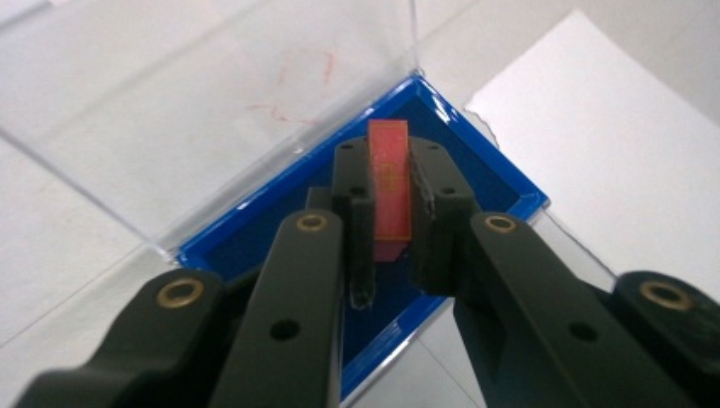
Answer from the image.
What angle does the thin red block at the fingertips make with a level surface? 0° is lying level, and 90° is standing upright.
2 degrees.
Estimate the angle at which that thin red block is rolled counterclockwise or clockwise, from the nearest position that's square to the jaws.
Counterclockwise by 3 degrees.
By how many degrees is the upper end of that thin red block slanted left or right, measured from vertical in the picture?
Left by 4 degrees.
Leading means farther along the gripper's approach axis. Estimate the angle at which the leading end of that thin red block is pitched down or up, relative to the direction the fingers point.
Up by 56 degrees.
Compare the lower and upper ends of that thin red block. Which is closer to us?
Lower.
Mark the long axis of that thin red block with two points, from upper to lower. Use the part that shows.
(385, 118) and (395, 260)
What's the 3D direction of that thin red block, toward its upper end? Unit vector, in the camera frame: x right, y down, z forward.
(-0.04, -0.96, 0.28)
